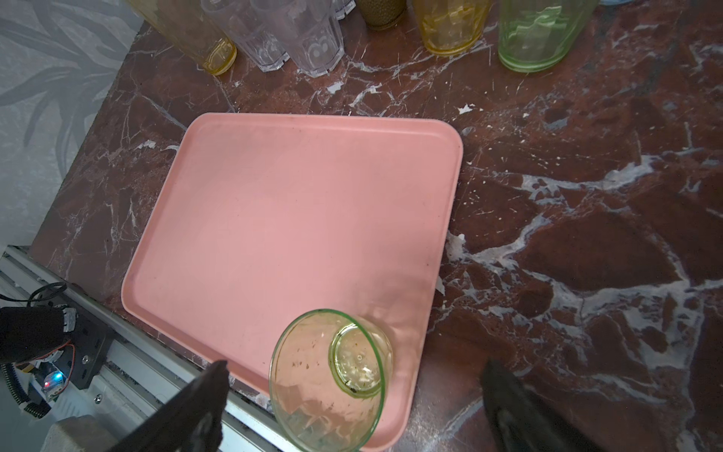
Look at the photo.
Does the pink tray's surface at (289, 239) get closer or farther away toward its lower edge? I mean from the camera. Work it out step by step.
Normal (right, down, forward): (-0.31, -0.28, -0.91)
Result: closer
